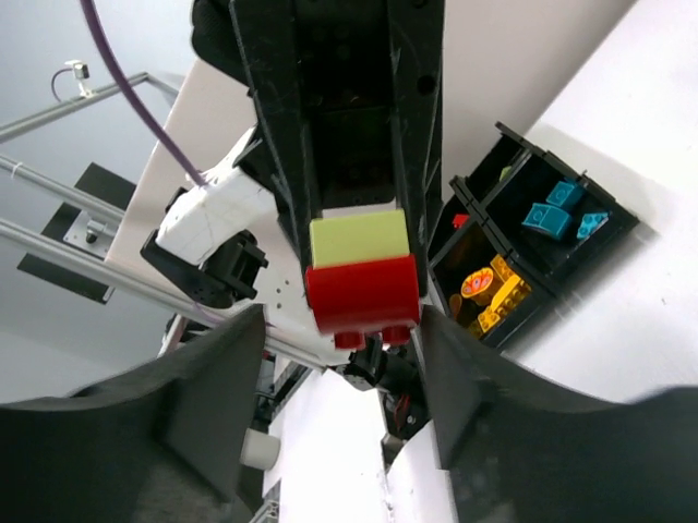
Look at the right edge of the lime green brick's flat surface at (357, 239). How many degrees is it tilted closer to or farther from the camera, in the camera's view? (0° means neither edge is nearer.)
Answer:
closer by 6 degrees
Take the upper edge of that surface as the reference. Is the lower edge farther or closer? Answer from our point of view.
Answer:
closer
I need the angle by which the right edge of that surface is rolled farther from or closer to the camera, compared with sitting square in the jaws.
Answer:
closer by 5 degrees
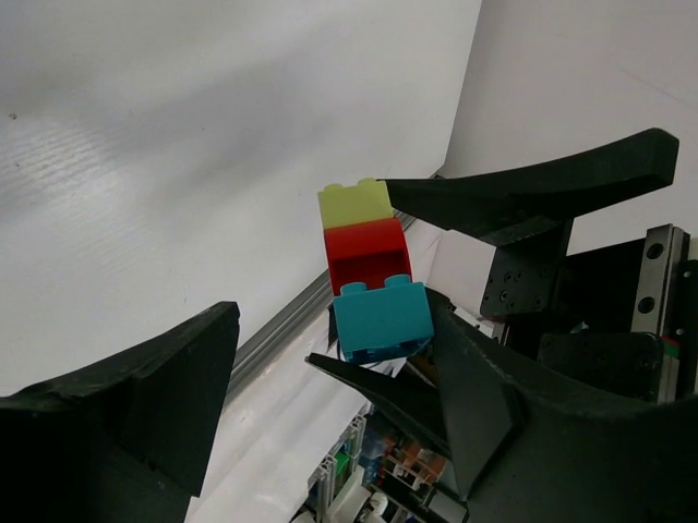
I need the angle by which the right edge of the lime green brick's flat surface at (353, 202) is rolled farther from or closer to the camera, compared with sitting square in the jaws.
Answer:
closer by 3 degrees
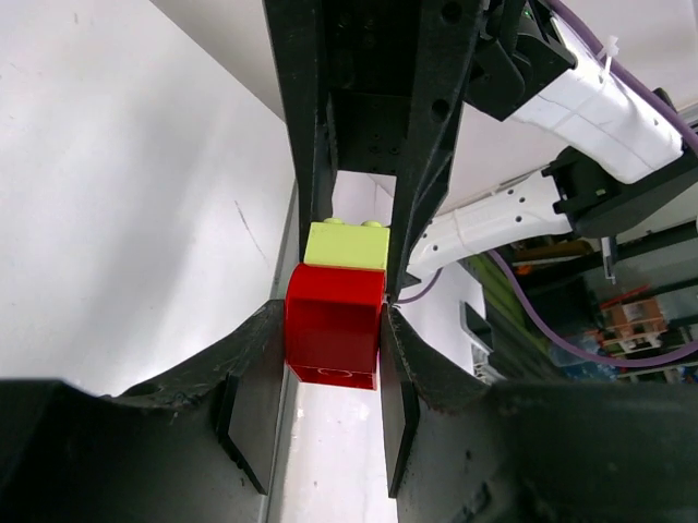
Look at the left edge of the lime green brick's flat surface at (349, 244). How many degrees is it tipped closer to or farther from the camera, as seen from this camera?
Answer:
farther by 3 degrees
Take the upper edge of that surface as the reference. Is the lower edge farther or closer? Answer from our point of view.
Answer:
closer
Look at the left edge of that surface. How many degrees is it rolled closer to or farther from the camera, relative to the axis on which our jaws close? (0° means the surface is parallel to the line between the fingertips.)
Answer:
farther by 2 degrees
